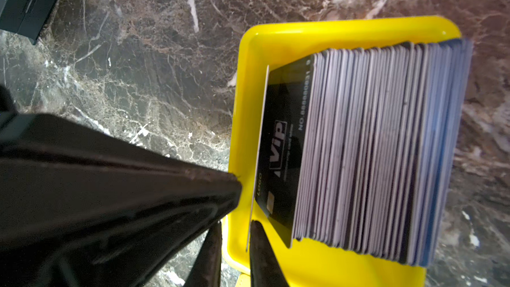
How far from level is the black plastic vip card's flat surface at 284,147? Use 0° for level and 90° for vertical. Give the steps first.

Normal (right, down, forward): x=-0.90, y=-0.05, z=-0.43
Up: x=-0.25, y=0.11, z=-0.96
Result: 50 degrees.

